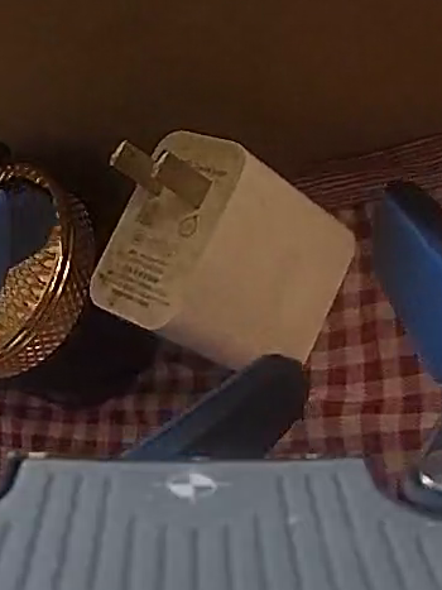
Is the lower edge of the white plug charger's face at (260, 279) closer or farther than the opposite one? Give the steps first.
Normal (right, down, forward): [0.67, 0.28, -0.68]
Result: Farther.

